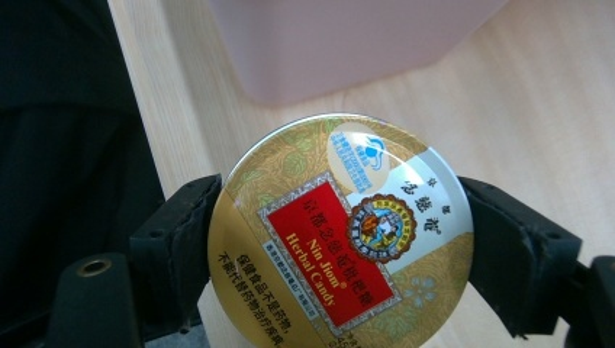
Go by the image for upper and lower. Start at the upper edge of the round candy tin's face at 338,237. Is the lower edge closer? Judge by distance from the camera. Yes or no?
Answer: no
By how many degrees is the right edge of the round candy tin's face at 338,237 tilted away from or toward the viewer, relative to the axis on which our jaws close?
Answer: 1 degree away
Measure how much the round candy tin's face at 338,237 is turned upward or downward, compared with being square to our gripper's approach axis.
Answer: 12 degrees up
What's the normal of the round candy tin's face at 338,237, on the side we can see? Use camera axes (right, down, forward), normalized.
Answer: [0.03, 0.10, -0.99]
